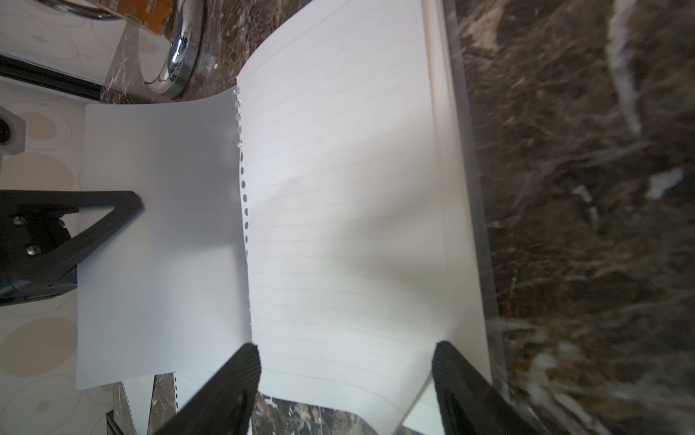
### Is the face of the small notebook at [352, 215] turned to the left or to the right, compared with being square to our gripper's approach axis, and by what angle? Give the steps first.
Normal (right, down, forward): [-0.56, 0.04, -0.83]
Fingers: [0.00, -0.45, 0.89]
Result: left by 36 degrees

